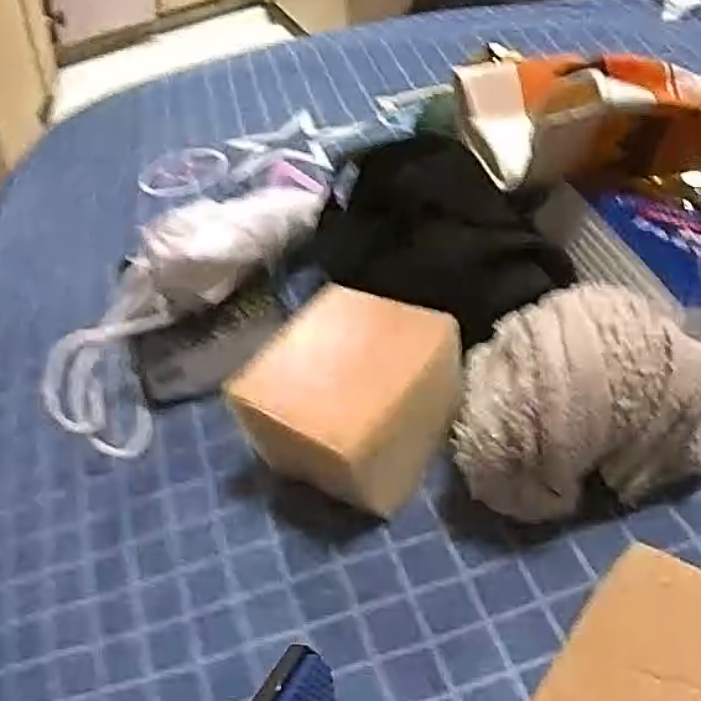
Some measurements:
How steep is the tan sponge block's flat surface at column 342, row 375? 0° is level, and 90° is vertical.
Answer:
6 deg
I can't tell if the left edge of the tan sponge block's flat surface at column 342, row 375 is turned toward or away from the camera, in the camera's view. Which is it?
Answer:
away
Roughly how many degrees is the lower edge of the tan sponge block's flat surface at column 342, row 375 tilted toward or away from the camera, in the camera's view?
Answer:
toward by 44 deg
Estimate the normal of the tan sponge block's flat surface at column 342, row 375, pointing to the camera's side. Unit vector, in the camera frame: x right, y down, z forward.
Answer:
x=-0.28, y=-0.69, z=-0.67
